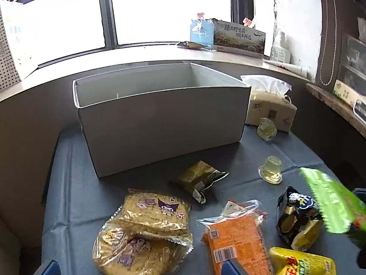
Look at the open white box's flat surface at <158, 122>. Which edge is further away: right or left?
The right edge.
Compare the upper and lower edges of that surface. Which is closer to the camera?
The upper edge.
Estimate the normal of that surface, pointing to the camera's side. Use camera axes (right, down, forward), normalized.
(0.48, 0.47, -0.74)
